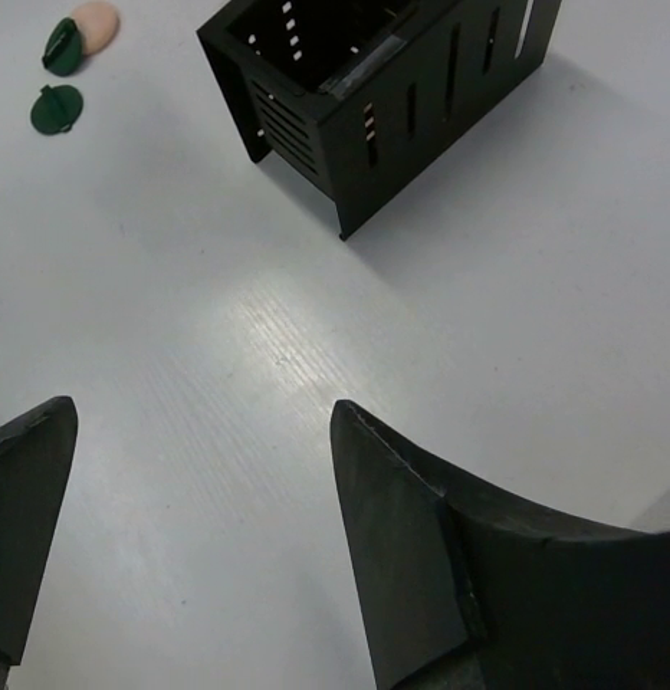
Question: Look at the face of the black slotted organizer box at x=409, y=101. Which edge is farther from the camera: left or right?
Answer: Right.

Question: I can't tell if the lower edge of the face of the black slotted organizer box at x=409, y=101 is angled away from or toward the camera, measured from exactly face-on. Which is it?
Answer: Away.

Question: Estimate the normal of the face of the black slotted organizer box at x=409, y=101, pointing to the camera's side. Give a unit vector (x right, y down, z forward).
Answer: x=0.66, y=0.69, z=-0.29

